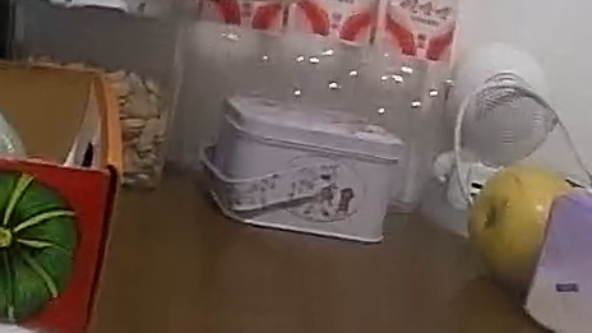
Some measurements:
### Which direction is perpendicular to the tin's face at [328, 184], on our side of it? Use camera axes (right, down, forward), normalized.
(0.32, 0.21, -0.92)

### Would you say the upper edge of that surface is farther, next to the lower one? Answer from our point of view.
nope

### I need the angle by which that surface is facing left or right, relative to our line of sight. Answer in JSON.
{"direction": "right", "degrees": 21}

